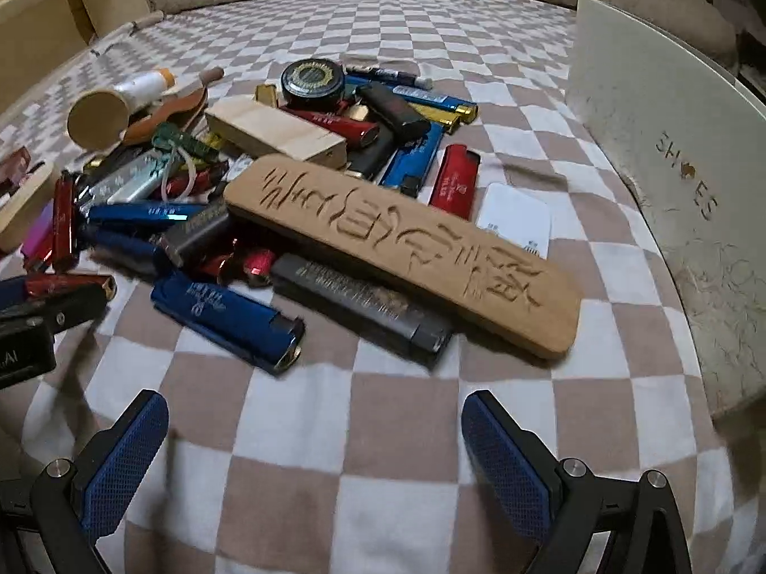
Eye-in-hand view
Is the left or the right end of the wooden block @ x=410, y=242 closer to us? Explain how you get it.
Ends: right x=579, y=328; left x=232, y=172
Axis, left to right (right, down, forward): [0.88, 0.43, -0.19]
Result: Right
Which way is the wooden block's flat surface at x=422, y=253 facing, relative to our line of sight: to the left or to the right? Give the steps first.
Normal (right, down, forward): [0.08, -0.54, -0.84]
Result: Right
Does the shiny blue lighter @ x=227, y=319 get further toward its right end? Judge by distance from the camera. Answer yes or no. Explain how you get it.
Ends: right x=299, y=353; left x=156, y=283
Axis, left to right (right, down, forward): [0.92, 0.31, -0.25]
Result: No
